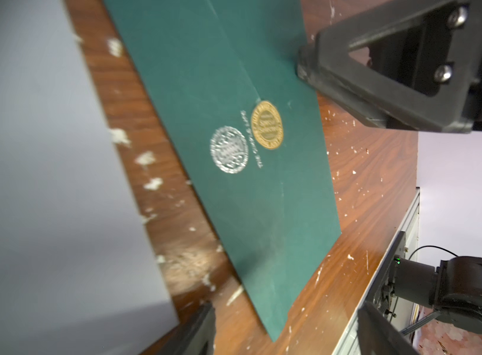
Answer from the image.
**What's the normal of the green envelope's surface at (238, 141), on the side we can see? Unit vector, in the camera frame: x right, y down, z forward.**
x=0.58, y=0.06, z=-0.81

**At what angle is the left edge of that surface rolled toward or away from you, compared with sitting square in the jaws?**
48 degrees toward me.

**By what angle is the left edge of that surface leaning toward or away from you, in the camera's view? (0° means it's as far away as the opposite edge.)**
35 degrees toward me.

